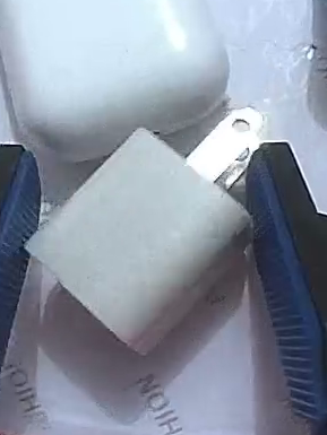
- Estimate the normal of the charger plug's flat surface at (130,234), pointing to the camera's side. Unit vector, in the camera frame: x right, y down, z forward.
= (-0.12, -0.21, -0.97)
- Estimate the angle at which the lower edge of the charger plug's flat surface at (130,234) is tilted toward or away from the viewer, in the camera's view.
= Toward the viewer by 11 degrees.
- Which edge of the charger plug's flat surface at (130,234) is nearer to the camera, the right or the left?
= The right edge.
